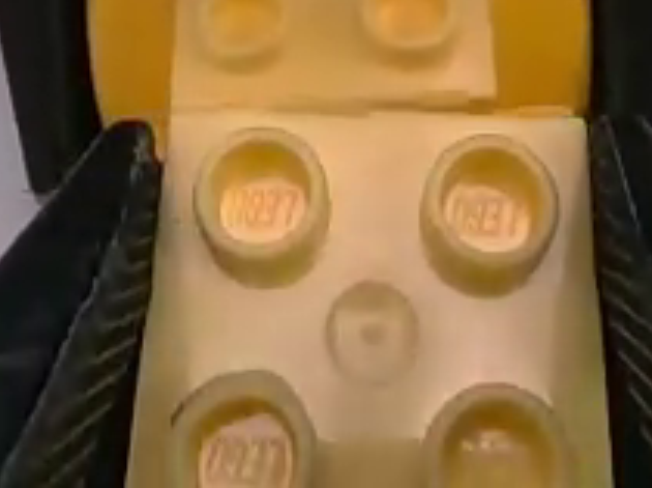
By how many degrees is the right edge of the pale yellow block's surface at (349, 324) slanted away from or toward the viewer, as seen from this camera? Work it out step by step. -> Normal (right, down, forward): [0.04, -0.26, -0.96]
Result: 3° away from the viewer.
